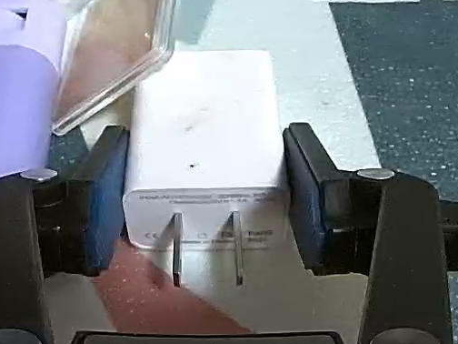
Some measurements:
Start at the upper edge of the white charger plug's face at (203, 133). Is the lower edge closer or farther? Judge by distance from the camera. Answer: Closer.
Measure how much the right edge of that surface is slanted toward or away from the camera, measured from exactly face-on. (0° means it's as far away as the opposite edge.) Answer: Toward the camera by 4 deg.
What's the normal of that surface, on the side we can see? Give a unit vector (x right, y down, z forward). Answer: [-0.02, -0.66, -0.75]
